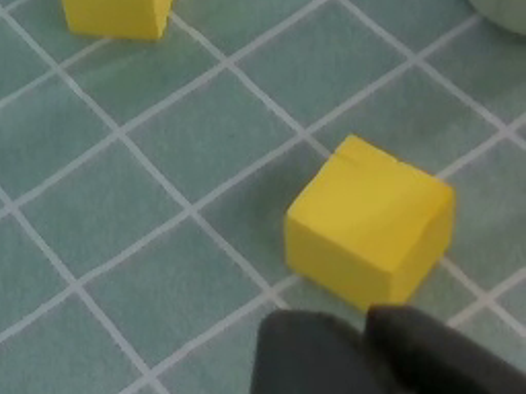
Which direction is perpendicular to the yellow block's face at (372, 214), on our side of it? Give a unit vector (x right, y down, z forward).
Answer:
[-0.04, -0.50, -0.87]
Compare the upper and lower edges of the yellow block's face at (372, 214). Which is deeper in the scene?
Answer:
Upper
